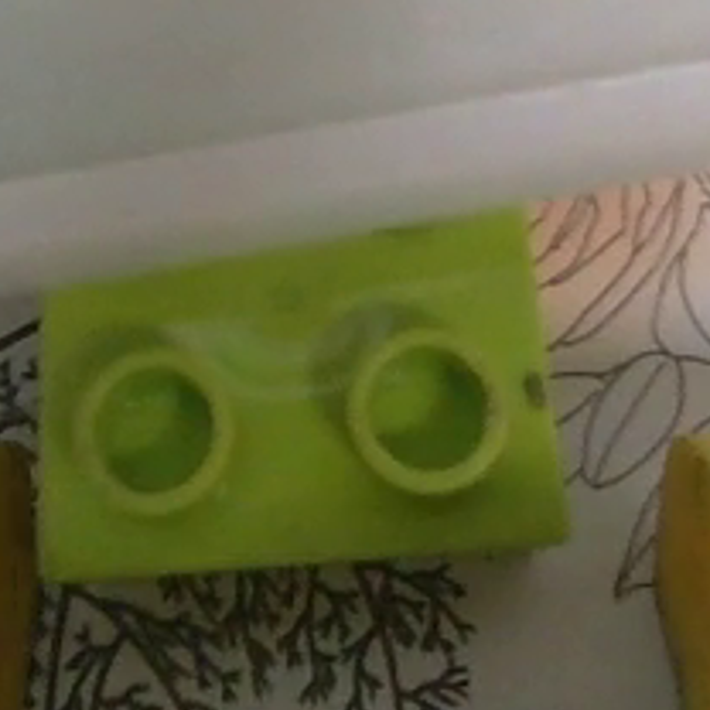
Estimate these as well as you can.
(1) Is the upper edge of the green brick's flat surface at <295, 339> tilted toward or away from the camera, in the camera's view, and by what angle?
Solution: Away by 6 degrees
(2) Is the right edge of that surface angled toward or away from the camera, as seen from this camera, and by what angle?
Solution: Toward by 2 degrees
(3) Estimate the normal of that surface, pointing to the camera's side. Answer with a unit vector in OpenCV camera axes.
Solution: [0.00, -0.09, -1.00]
